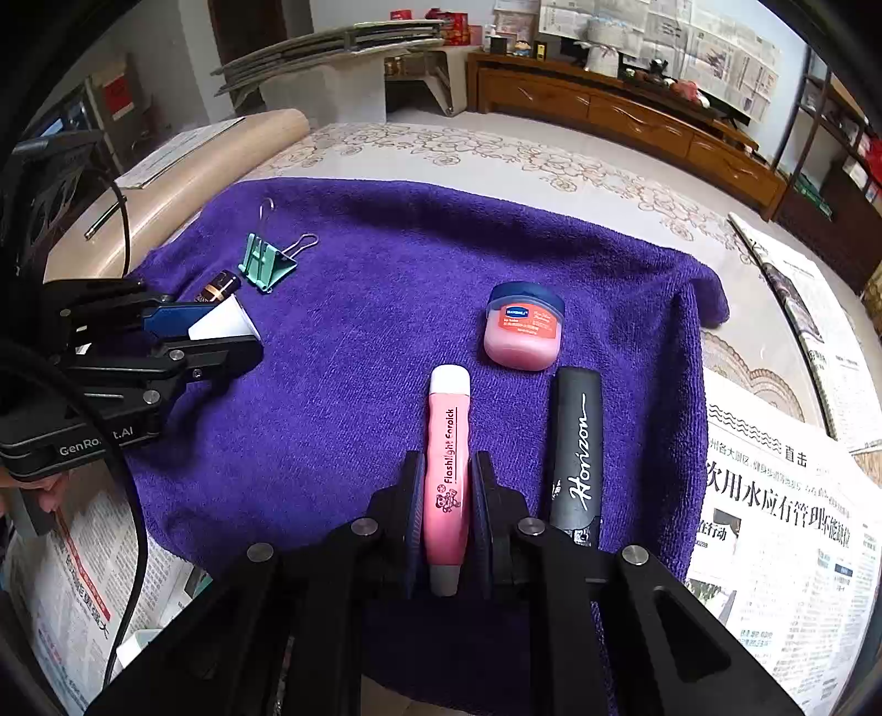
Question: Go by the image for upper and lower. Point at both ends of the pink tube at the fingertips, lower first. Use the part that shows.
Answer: (445,595) and (449,364)

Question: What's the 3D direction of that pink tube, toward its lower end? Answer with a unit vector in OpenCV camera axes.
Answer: [-0.03, 0.84, -0.54]

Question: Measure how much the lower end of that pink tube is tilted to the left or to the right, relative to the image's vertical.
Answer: 1° to the left

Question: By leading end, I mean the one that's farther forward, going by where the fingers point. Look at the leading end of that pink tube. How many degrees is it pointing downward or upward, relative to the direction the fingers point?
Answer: 45° upward

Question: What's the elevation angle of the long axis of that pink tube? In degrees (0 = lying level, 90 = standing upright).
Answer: 1°

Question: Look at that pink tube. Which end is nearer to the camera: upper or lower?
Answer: the lower end

